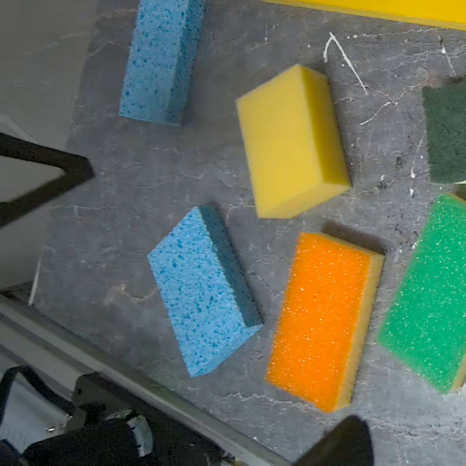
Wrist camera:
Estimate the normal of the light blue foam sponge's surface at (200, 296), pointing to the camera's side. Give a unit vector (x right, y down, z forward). (-0.82, -0.03, -0.57)
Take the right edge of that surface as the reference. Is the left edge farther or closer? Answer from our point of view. Farther.
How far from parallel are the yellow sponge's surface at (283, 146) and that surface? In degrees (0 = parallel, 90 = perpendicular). 1 deg.
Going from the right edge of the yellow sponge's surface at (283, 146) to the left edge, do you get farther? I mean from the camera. Yes.
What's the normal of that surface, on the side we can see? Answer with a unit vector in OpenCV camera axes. (-0.82, -0.02, -0.57)
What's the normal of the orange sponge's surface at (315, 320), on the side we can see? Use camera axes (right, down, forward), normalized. (-0.81, -0.03, -0.58)
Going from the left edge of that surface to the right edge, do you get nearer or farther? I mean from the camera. Nearer.
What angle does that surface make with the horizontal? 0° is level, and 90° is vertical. 1 deg.
